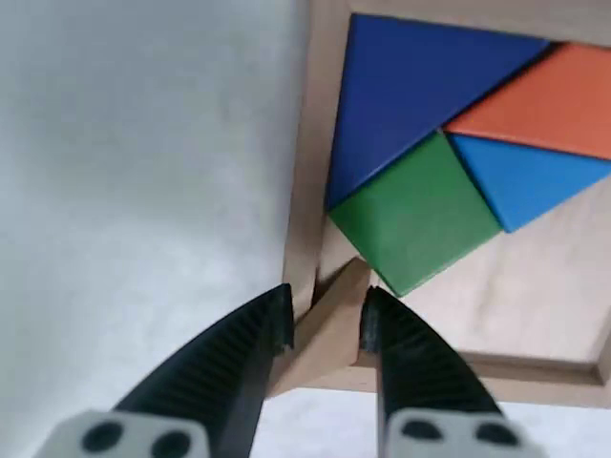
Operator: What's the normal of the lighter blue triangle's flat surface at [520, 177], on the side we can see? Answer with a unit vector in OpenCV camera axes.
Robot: x=0.00, y=0.29, z=-0.96
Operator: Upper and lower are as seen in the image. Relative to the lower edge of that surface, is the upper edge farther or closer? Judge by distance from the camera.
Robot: Closer.
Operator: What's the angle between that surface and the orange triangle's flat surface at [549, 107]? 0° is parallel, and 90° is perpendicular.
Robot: 3 degrees.
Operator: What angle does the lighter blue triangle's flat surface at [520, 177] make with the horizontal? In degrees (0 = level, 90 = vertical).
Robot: 6 degrees.
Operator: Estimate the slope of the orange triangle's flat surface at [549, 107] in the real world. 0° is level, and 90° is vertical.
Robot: 8 degrees.
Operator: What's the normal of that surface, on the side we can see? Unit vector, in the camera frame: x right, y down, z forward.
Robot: x=0.02, y=0.24, z=-0.97
